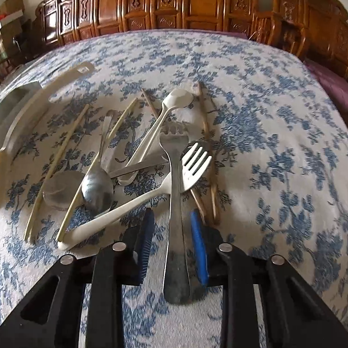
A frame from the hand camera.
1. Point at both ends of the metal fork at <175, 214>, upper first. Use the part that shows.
<174, 122> and <176, 304>
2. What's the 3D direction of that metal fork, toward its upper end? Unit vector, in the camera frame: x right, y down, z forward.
[-0.01, -0.88, 0.47]
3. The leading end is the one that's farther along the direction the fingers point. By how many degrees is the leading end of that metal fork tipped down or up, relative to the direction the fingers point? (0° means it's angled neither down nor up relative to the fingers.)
up by 46°
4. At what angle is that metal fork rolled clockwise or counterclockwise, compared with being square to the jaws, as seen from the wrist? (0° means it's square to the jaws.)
0°
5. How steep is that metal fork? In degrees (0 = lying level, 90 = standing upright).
3°
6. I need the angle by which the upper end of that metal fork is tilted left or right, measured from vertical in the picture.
left by 1°
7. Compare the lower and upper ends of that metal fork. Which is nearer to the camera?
lower
